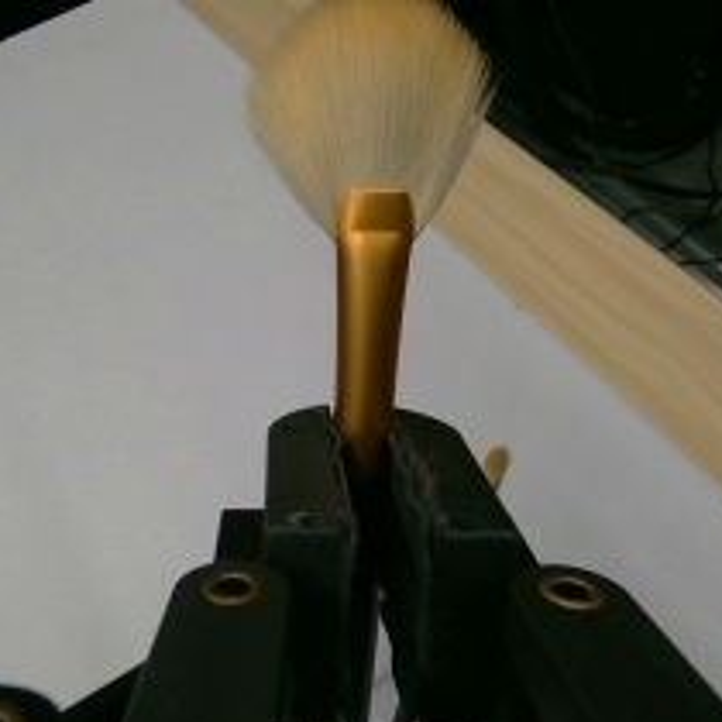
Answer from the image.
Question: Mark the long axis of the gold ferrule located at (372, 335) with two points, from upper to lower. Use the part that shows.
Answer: (385, 190) and (359, 476)

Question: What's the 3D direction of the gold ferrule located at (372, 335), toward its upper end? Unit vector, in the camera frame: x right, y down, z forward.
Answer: x=0.08, y=-0.94, z=-0.34

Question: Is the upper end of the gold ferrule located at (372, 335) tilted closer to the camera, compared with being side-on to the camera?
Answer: yes

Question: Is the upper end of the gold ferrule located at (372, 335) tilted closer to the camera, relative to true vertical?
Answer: no

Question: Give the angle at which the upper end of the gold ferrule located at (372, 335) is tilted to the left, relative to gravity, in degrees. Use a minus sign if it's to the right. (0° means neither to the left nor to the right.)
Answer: -6

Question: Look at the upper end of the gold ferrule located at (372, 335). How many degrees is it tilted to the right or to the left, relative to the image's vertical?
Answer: right by 5°

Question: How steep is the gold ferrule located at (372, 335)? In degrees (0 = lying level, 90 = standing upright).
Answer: 55°

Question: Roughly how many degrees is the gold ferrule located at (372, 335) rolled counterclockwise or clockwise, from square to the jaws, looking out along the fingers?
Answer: CW by 2°

